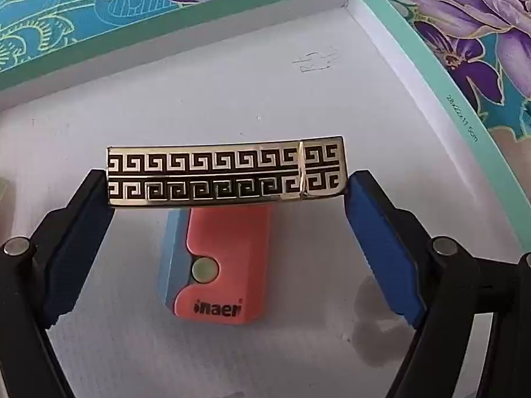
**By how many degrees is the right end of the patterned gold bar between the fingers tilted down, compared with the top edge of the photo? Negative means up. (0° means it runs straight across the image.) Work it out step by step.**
Ends: right [346, 163]; left [107, 182]
Result: -4

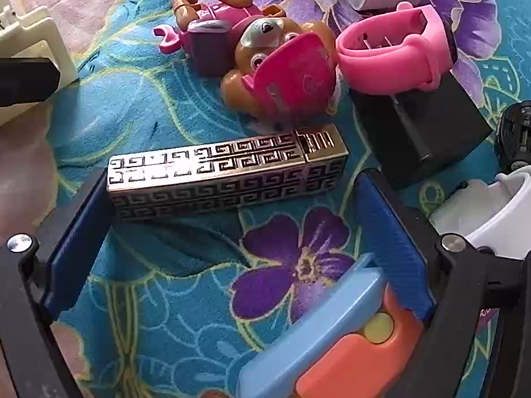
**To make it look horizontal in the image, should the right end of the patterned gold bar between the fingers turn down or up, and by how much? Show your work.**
Ends: right [348, 152]; left [108, 193]
Result: Turn it 10° down

